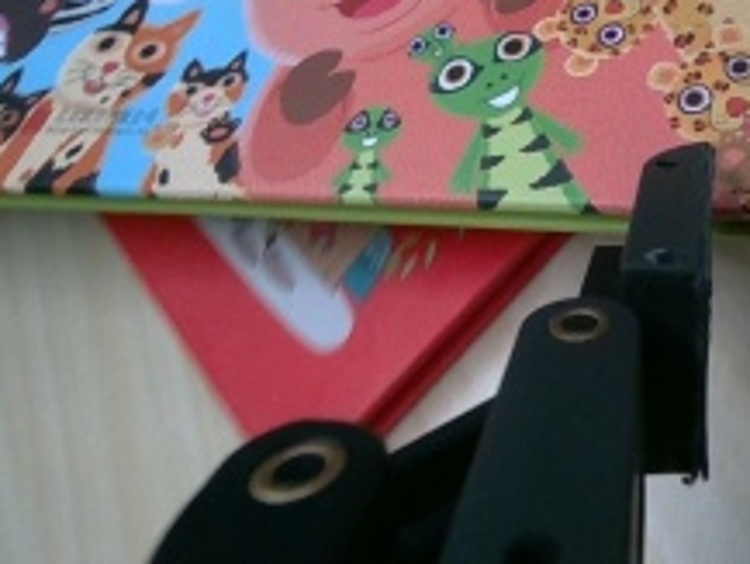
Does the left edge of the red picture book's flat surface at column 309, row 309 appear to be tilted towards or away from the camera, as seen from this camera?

Away from the camera

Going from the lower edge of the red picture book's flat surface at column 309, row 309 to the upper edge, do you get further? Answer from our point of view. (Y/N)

Y

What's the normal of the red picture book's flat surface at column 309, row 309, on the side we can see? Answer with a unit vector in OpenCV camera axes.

[-0.53, -0.35, -0.78]

